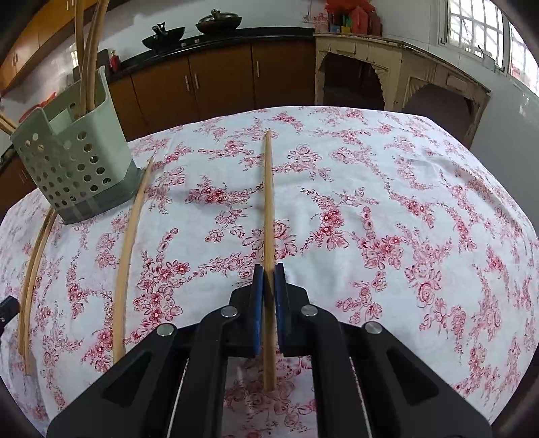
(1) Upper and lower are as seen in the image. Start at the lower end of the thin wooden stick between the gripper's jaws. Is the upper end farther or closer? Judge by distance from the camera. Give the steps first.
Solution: Ends: upper (268, 130); lower (270, 391)
Axis, lower to upper (right, down, forward): [-0.01, -0.76, 0.65]
Result: farther
